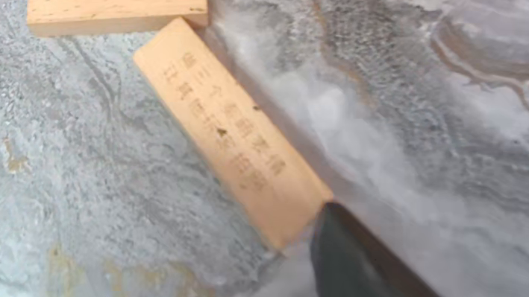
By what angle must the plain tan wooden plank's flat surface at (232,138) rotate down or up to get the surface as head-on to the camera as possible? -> turn it down by 13°
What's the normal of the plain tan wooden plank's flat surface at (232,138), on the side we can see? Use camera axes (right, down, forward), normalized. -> x=0.07, y=-0.21, z=-0.98
